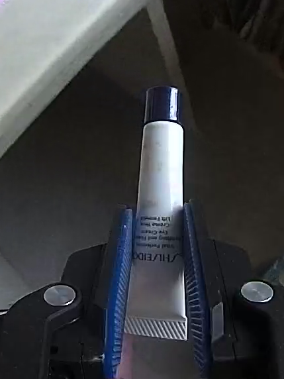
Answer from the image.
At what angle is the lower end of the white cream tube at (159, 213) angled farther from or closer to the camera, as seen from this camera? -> Closer to the camera by 7 deg
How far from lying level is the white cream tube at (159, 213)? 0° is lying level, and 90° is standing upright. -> 1 deg
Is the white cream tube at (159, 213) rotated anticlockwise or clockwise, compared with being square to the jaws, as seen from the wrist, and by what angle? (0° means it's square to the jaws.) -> Clockwise by 2 deg
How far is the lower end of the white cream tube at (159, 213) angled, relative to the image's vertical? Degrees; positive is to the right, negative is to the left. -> -2
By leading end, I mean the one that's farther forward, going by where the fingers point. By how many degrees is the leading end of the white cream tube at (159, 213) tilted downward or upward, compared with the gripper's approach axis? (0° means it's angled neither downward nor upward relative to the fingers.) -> Upward by 55 deg
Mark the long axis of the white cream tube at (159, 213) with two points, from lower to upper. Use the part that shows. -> (156, 339) and (163, 86)
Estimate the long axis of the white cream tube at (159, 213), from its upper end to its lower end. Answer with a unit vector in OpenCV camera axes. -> [-0.04, 0.98, -0.17]
